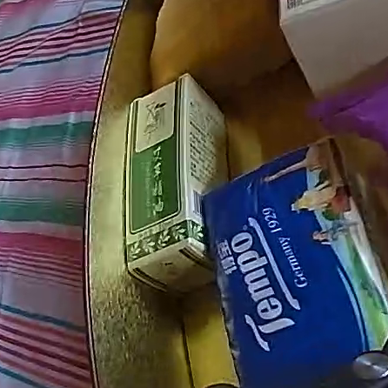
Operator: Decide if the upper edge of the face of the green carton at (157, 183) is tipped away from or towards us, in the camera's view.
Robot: Away.
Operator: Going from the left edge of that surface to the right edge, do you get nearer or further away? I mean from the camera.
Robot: Nearer.
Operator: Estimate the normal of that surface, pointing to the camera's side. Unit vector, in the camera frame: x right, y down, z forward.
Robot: (-0.58, -0.39, -0.72)
